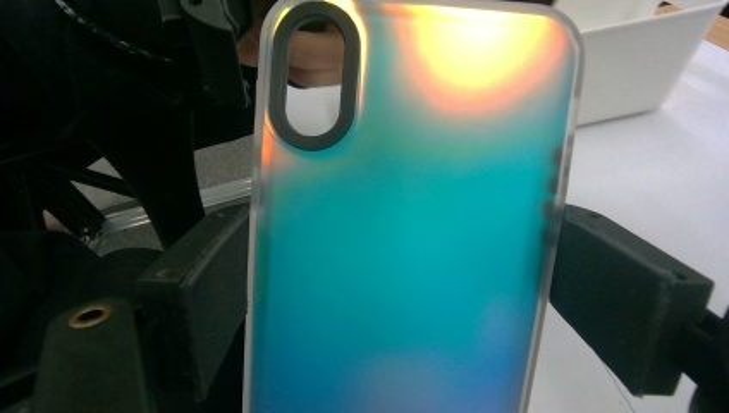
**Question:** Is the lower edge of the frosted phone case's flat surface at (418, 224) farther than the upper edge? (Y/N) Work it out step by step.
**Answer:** Normal (right, down, forward): x=0.00, y=0.13, z=-0.99
Result: Y

